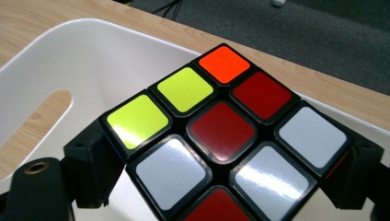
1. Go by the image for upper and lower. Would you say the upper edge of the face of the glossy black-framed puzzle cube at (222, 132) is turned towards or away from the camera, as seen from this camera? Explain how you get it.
Normal (right, down, forward): x=0.00, y=-0.49, z=-0.87
Result: away
